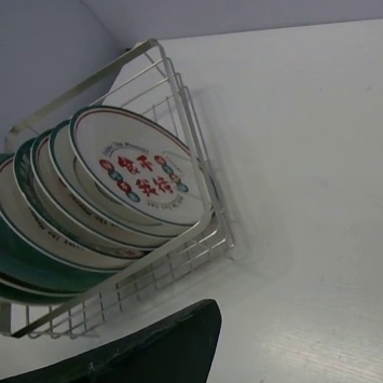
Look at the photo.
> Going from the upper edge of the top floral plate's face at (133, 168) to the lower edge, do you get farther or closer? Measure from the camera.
closer
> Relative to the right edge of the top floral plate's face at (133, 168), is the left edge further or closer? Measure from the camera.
closer
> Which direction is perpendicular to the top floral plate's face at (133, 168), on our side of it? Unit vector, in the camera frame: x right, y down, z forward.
[0.48, -0.59, -0.65]
